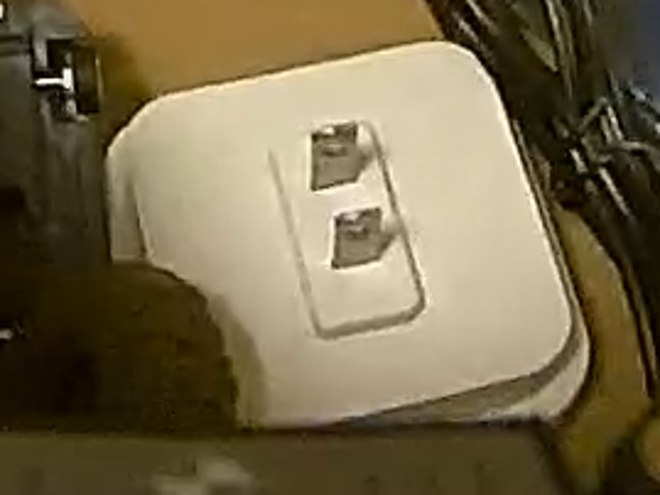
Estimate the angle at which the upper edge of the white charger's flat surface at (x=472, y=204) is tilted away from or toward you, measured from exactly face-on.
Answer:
away from me by 22°
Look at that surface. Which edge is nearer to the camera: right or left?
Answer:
the left edge
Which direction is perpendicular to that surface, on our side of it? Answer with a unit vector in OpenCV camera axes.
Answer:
(0.07, -0.34, -0.94)
